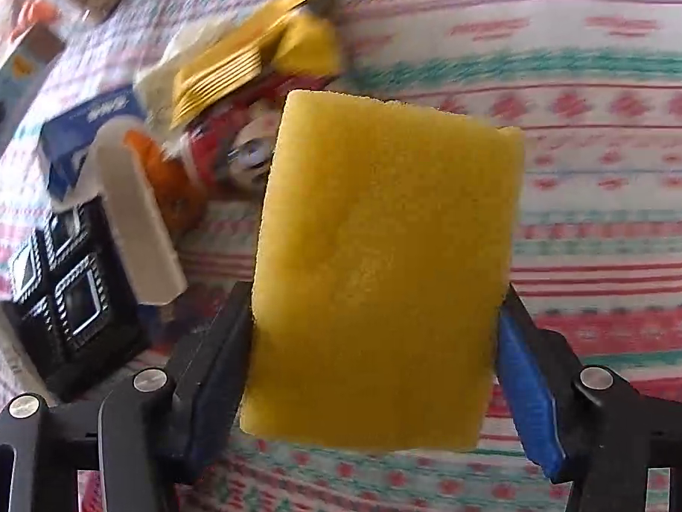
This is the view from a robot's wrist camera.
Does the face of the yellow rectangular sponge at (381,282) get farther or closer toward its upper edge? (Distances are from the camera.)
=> Closer.
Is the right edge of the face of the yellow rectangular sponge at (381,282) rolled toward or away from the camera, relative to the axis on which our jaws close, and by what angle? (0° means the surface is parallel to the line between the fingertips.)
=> 4 degrees away from the camera.
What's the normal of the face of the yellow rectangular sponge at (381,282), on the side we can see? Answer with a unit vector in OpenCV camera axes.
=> (0.00, 0.15, -0.99)
